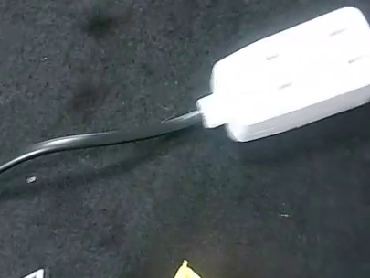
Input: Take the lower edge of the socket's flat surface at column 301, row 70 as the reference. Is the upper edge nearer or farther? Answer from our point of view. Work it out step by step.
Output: Normal (right, down, forward): [-0.04, -0.35, -0.94]
Result: farther
